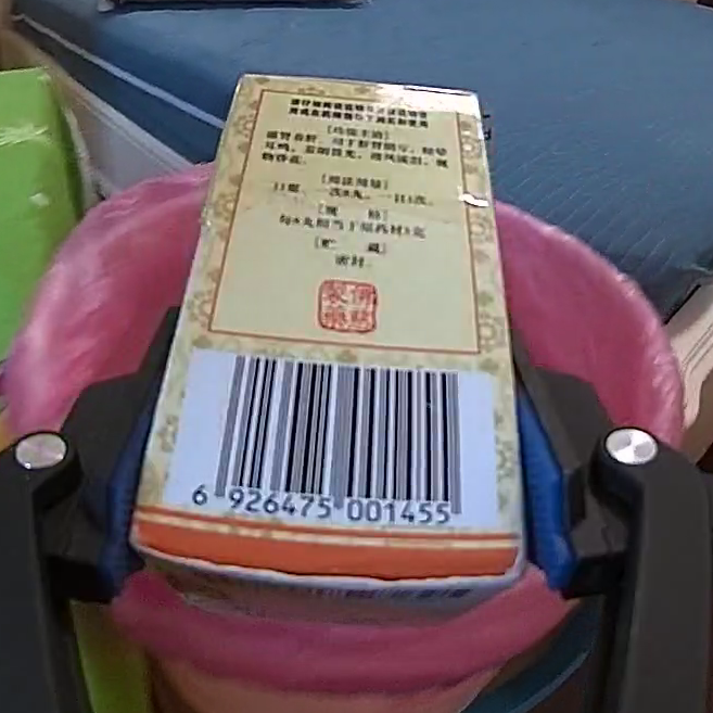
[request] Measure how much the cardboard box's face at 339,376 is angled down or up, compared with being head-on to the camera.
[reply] Up by 28°.
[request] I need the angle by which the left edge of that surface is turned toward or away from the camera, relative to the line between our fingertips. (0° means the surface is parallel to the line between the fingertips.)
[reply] Toward by 4°.
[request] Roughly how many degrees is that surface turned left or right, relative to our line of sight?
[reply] Right by 5°.
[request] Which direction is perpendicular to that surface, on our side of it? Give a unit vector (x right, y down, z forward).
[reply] x=0.10, y=-0.49, z=-0.87
